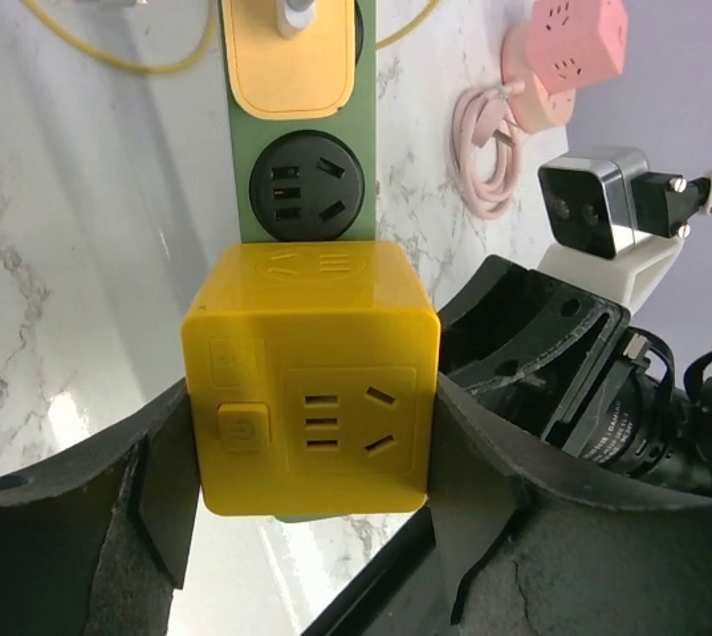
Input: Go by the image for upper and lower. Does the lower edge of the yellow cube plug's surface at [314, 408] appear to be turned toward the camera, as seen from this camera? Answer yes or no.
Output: No.
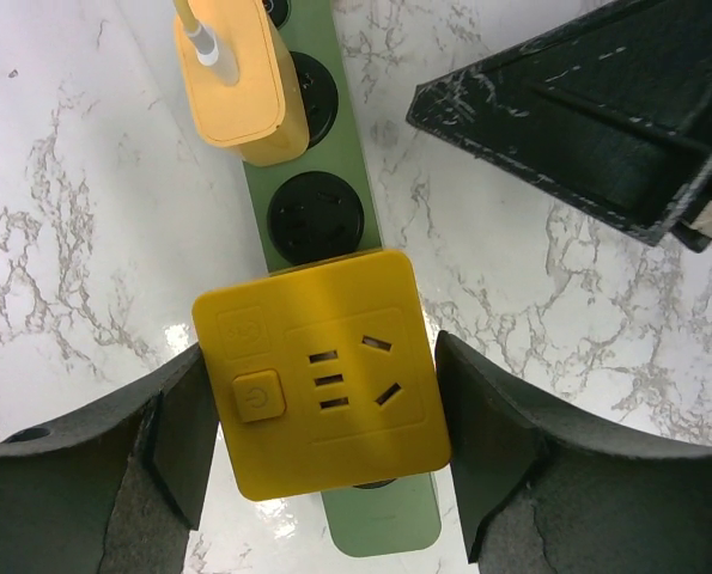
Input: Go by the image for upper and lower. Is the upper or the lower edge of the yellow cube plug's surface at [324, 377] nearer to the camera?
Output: Upper.
